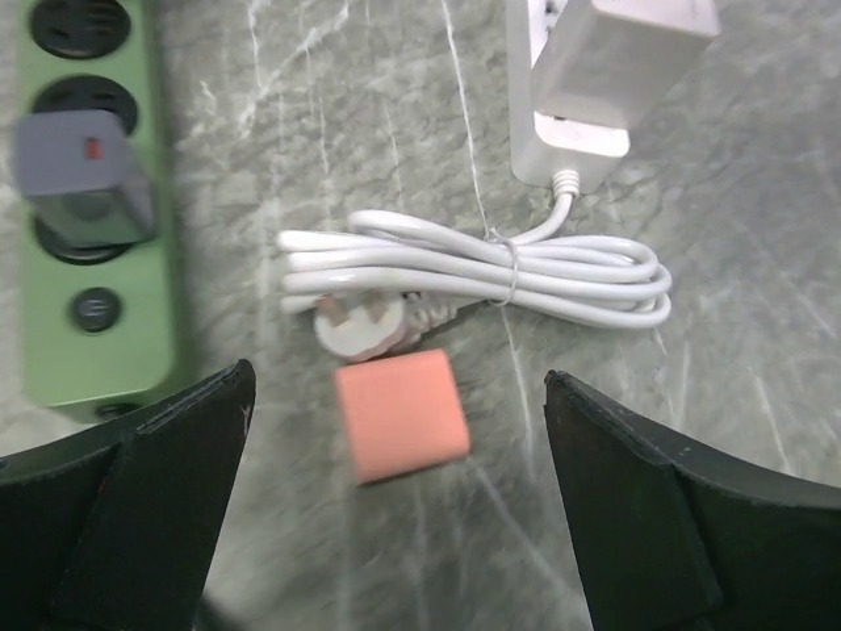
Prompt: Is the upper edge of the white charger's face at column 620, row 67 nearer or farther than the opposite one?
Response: nearer

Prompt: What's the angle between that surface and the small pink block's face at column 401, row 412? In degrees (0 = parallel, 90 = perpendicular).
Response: 87°

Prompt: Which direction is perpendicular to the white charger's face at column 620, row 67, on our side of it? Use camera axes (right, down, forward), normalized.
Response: (-0.02, 0.93, -0.36)

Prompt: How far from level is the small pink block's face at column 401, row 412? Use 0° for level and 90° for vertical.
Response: 3°

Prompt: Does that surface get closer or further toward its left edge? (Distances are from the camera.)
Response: closer

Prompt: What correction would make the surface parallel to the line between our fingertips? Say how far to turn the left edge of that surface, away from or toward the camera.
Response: turn it away from the camera by 13°

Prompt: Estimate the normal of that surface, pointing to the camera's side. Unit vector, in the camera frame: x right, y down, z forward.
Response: (0.23, -0.29, -0.93)

